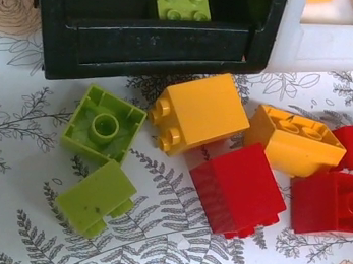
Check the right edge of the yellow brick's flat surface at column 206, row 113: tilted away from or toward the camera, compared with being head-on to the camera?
away from the camera
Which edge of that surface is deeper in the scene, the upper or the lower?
the upper edge
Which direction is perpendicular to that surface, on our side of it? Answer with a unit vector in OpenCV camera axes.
x=0.31, y=-0.26, z=-0.91
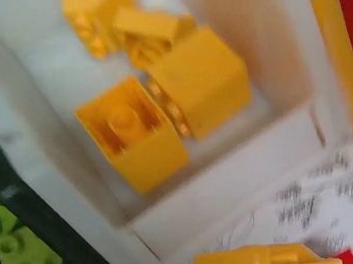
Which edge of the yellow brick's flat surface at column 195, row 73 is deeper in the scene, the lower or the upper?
the upper edge
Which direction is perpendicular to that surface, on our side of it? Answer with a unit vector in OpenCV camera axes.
x=-0.21, y=-0.46, z=-0.87
